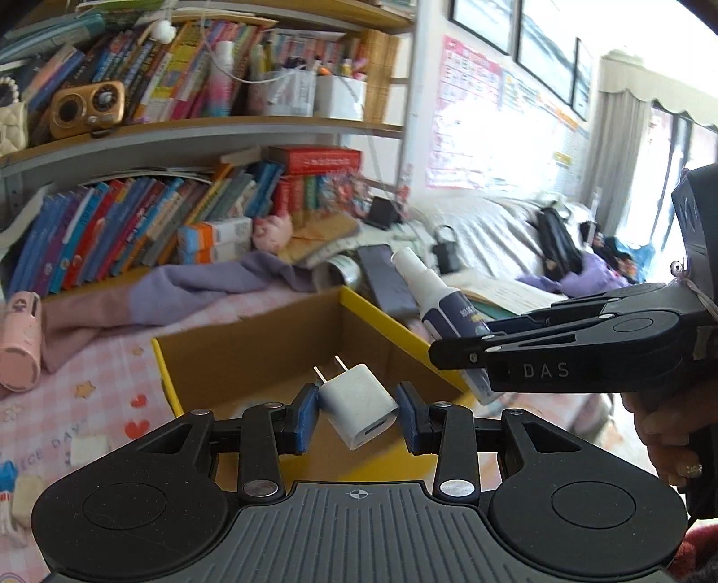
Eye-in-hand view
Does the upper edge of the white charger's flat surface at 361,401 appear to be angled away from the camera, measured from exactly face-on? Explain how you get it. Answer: Normal (right, down, forward): (-0.02, -0.71, -0.71)
Result: Yes
